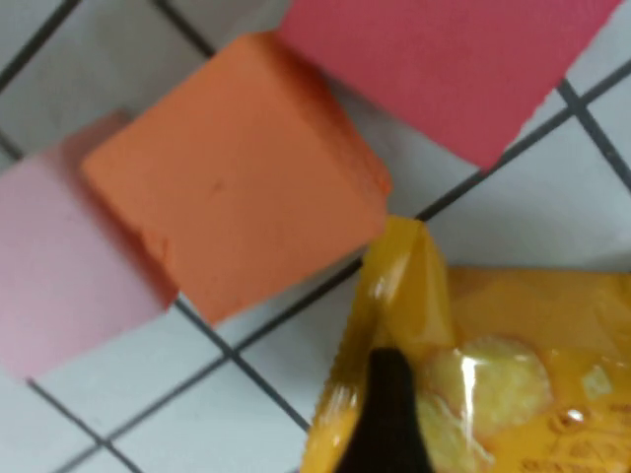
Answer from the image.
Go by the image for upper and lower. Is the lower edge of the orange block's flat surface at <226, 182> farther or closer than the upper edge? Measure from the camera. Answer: farther
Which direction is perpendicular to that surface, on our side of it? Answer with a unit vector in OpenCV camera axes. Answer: (-0.03, 0.33, -0.94)
